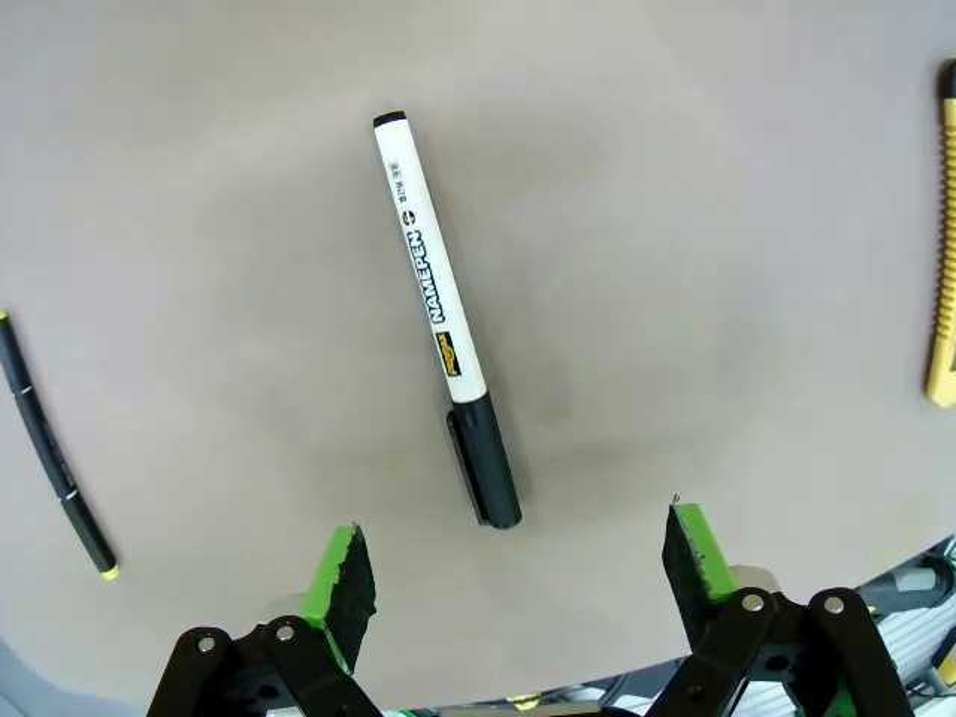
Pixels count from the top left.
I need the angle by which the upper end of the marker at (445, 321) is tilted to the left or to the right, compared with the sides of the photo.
To the left by 16°

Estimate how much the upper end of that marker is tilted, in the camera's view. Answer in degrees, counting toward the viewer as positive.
14

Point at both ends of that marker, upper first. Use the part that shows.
(388, 112) and (504, 528)

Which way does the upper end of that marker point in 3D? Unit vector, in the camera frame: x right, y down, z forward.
x=-0.25, y=-0.93, z=-0.29

